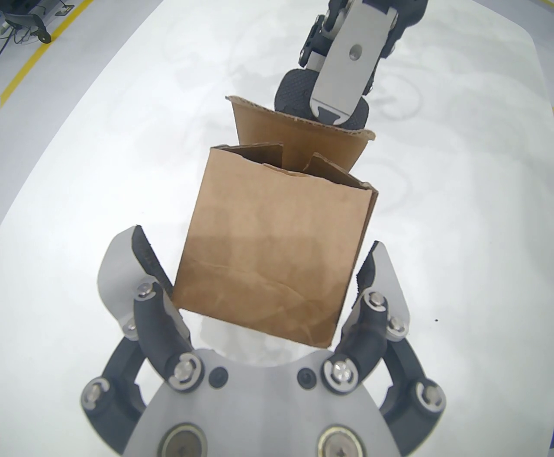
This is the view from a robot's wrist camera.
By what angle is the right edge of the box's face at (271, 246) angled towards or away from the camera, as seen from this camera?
1 deg away from the camera

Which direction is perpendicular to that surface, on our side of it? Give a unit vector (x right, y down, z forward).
x=0.04, y=-0.06, z=-1.00

